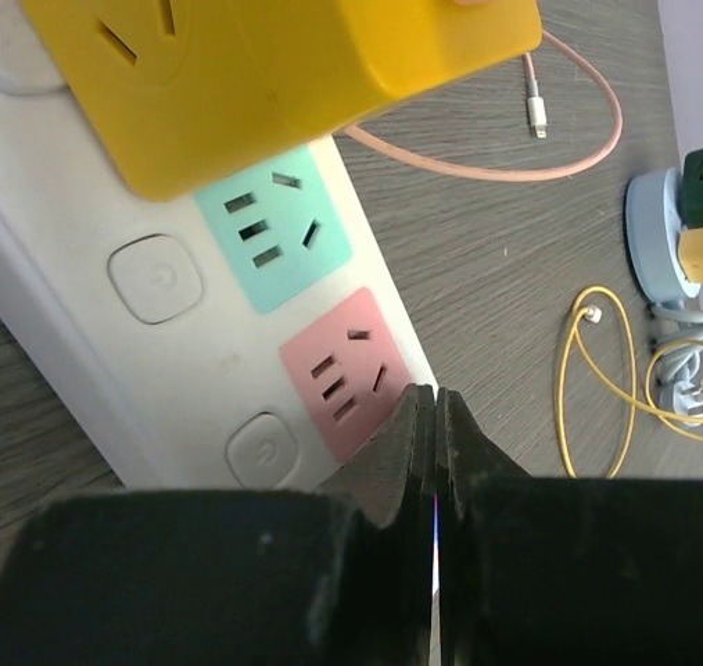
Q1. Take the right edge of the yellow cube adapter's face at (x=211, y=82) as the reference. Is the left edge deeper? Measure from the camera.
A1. yes

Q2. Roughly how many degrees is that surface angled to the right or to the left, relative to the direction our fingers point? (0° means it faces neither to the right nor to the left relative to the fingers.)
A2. 28 deg to the left

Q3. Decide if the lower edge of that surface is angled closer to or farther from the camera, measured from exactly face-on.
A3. farther from the camera

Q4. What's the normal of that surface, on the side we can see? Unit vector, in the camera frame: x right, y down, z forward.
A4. (-0.57, 0.52, -0.64)

